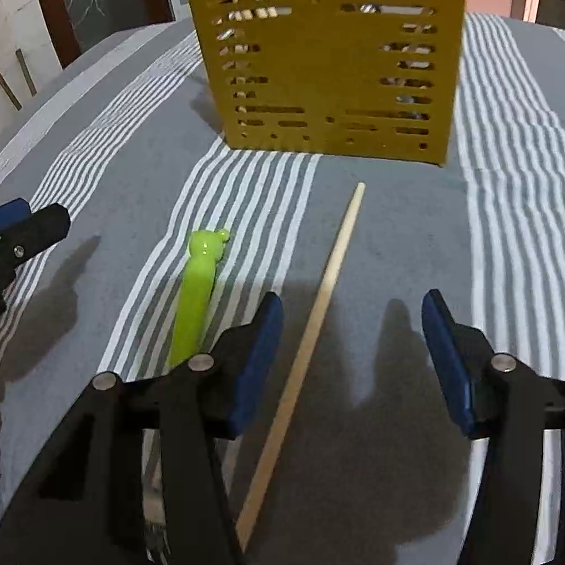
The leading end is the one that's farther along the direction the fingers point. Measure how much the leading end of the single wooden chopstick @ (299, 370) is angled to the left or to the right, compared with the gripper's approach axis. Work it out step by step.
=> Ends: upper (361, 182); lower (238, 550)
Axis, lower to upper (right, down, forward): [0.35, -0.86, 0.37]
Fingers: [0.18, -0.46, 0.87]
Result: 18 deg right
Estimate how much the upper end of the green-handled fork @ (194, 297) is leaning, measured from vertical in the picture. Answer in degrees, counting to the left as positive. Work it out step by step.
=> Ends: upper (212, 224); lower (180, 371)
Result: -12
